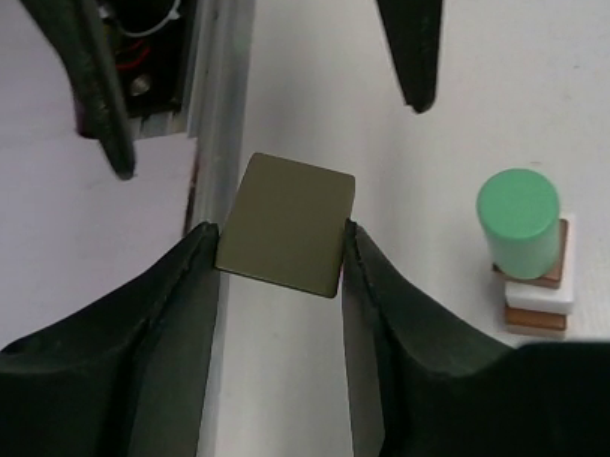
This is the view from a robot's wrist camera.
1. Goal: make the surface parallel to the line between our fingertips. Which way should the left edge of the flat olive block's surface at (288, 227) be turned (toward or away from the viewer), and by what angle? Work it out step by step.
Normal (right, down, forward): x=0.12, y=-0.59, z=-0.80
Line between the fingertips: x=1.00, y=0.01, z=0.00
Result: turn it 7° away from the viewer
